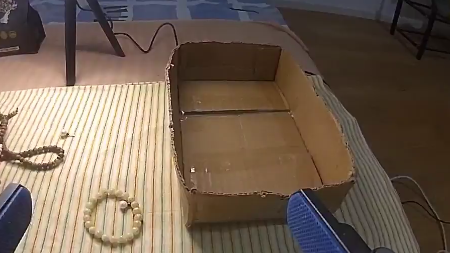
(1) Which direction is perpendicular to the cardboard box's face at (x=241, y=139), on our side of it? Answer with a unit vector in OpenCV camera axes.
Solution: (0.13, -0.75, -0.65)
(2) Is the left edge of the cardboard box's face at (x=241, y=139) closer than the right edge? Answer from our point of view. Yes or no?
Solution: Yes.
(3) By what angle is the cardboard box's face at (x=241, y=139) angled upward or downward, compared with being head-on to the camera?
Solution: Upward by 47 degrees.
